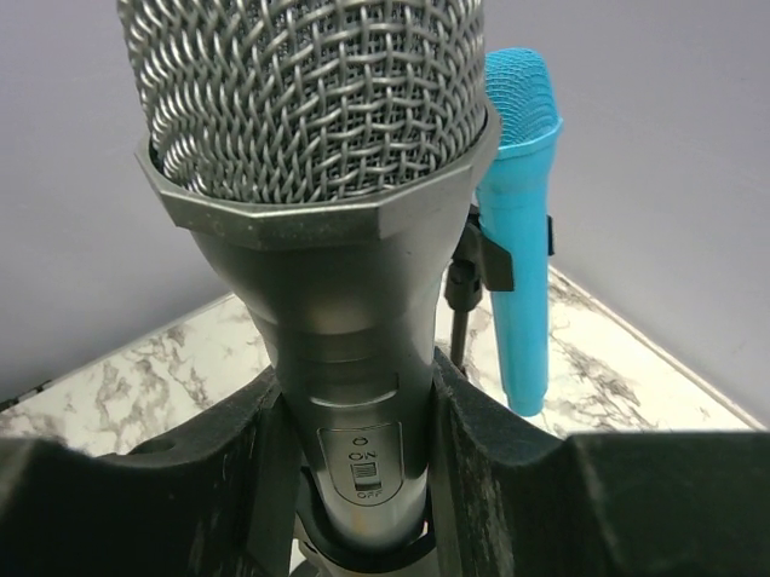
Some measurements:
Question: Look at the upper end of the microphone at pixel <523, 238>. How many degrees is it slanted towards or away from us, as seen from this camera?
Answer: towards by 40°

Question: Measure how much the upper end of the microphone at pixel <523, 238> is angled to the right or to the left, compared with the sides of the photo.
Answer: 0°

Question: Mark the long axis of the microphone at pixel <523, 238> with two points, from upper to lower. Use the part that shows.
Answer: <522, 46> and <522, 415>

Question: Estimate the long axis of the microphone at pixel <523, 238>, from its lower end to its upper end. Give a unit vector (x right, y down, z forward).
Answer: x=-0.18, y=-0.76, z=-0.63

